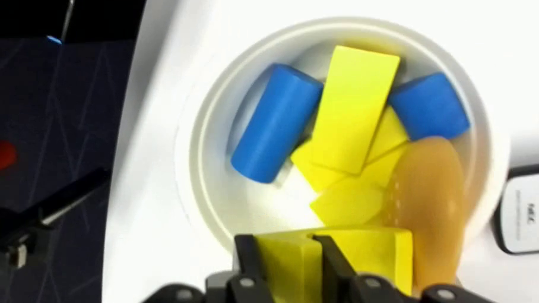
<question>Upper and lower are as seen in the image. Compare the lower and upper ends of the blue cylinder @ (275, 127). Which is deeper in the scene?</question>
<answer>Lower</answer>
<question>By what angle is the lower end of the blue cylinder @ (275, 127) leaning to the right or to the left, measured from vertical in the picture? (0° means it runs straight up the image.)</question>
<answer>28 degrees left</answer>
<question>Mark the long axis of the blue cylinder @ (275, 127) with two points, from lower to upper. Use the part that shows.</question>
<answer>(248, 178) and (303, 73)</answer>
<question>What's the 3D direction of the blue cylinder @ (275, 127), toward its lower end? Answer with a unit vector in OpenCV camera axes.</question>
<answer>[-0.43, 0.82, 0.38]</answer>
